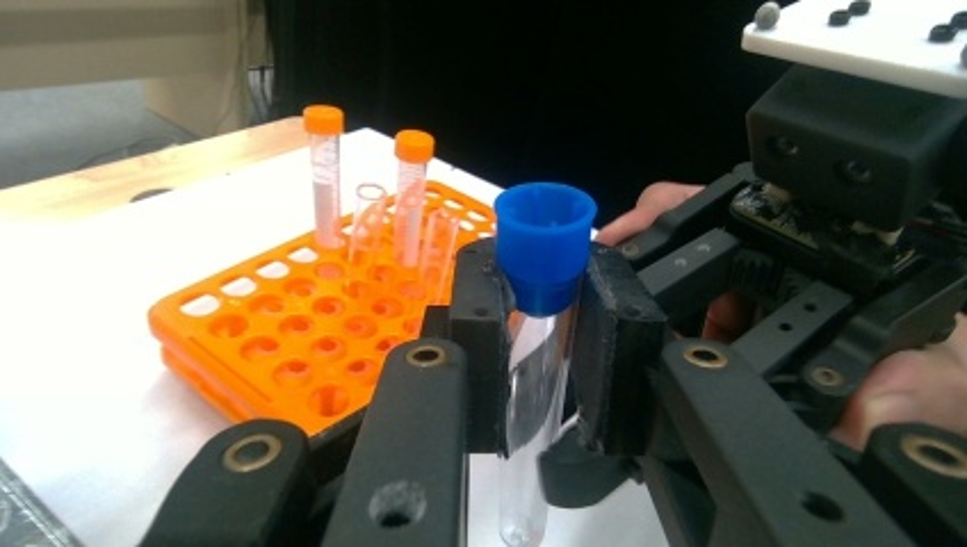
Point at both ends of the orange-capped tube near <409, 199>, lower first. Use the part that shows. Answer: <404, 265> and <415, 131>
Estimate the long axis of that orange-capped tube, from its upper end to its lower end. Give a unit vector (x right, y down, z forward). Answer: x=-0.16, y=0.79, z=0.59
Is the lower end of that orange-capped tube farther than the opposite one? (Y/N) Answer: Y
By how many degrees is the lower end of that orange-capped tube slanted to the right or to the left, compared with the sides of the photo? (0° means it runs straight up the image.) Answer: 4 degrees to the left.
